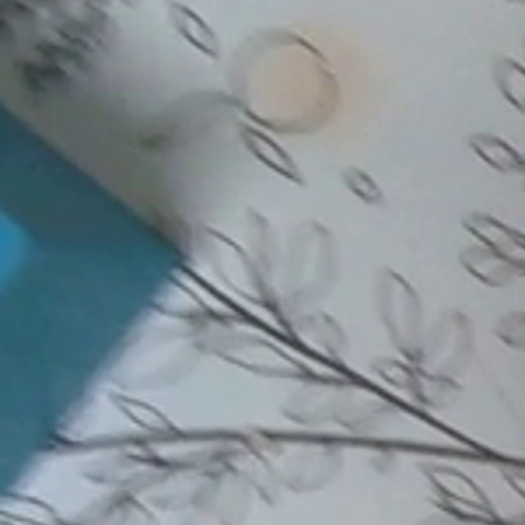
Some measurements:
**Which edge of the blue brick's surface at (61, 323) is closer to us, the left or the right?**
the left edge

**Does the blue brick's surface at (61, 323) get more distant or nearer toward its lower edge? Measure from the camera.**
more distant

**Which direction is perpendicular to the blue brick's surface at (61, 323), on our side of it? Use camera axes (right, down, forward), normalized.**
[0.65, 0.61, -0.45]

